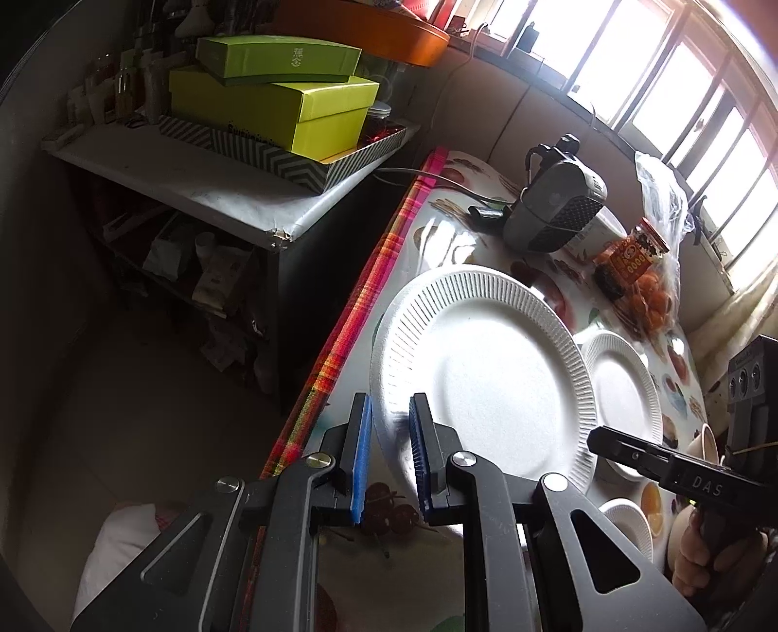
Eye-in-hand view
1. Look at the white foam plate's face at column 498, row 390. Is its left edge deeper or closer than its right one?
closer
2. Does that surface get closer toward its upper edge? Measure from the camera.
no
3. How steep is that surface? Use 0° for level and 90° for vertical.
6°
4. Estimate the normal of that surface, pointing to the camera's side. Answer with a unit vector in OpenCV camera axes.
(0.33, -0.47, -0.82)
